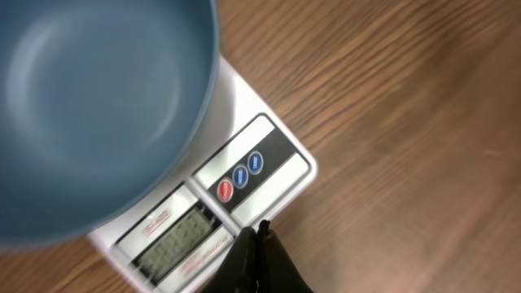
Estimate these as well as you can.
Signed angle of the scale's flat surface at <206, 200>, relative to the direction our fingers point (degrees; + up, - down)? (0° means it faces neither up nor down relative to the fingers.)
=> 26
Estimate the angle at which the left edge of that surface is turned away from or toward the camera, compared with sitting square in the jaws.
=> toward by 5°
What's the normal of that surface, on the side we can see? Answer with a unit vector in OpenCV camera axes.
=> [0.08, -0.01, -1.00]
